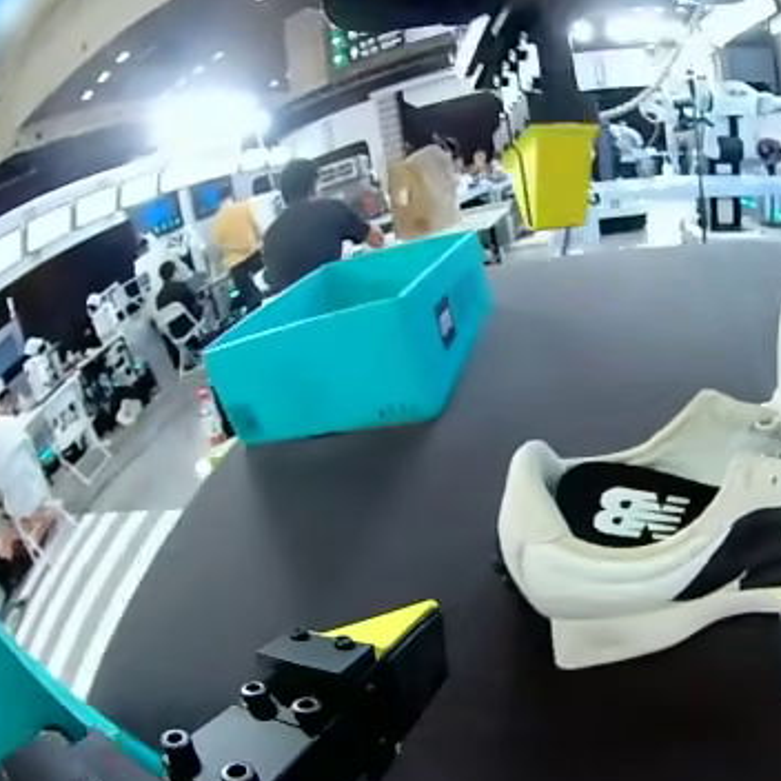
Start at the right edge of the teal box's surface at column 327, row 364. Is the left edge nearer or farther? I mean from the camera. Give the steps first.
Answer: Normal (right, down, forward): [-0.31, 0.51, -0.80]
Result: Farther.
